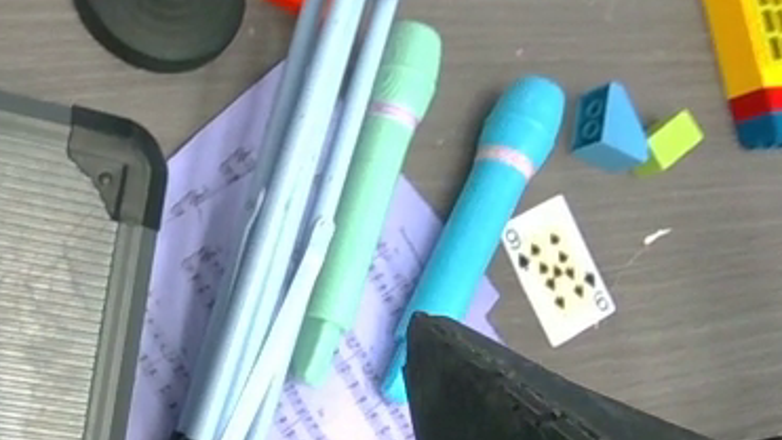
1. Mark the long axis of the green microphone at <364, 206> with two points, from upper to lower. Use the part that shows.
<421, 24> and <308, 384>
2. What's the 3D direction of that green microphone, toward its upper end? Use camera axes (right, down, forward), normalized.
[0.27, -0.91, 0.31]
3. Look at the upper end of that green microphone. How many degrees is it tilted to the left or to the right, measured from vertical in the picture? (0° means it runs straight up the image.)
17 degrees to the right
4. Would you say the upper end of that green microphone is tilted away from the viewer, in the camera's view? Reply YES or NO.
YES
